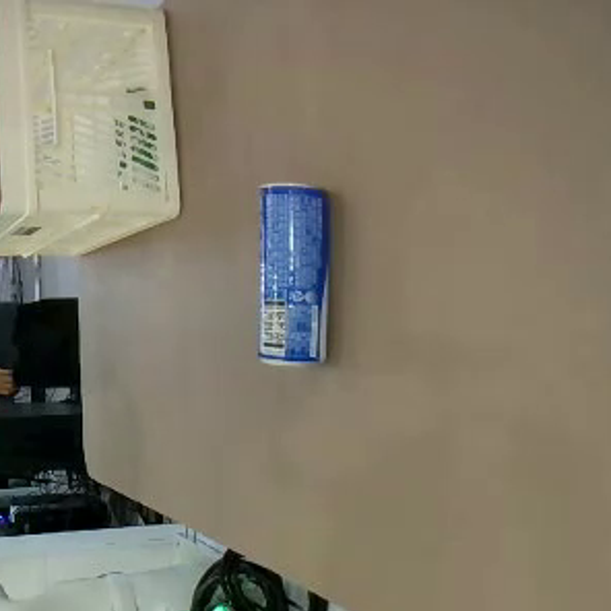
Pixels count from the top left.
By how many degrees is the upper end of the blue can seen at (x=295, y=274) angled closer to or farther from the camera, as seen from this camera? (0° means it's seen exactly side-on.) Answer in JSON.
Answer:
{"direction": "farther", "degrees": 2}
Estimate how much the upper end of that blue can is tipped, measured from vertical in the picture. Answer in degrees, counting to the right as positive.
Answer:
2
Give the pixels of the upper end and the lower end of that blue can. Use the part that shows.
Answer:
(x=296, y=184) and (x=290, y=365)
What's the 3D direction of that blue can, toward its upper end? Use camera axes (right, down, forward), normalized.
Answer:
[0.06, -1.00, -0.01]
